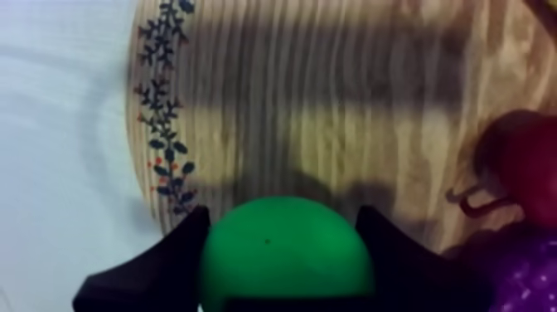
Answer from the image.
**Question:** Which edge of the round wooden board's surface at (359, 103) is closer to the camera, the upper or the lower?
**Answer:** the upper edge

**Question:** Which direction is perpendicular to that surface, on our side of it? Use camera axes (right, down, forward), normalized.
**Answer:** (-0.11, 0.35, -0.93)

